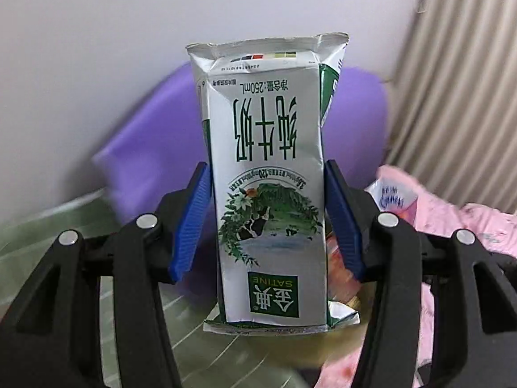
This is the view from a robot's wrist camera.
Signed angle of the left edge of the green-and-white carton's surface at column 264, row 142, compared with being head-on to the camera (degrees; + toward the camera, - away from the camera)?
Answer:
-6
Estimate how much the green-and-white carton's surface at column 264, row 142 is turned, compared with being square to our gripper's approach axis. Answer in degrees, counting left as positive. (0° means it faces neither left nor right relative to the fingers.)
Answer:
7
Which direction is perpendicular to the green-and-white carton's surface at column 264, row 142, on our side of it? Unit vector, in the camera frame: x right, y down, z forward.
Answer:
[-0.13, 0.16, -0.98]
